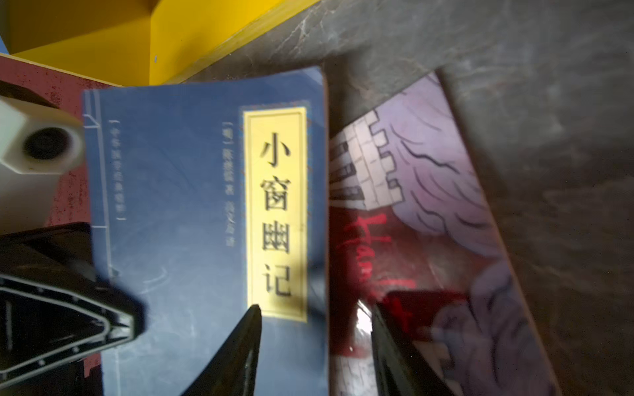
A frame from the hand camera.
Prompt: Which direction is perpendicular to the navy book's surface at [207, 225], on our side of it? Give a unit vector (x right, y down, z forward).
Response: [-0.19, 0.04, -0.98]

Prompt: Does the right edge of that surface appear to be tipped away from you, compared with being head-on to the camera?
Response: nope

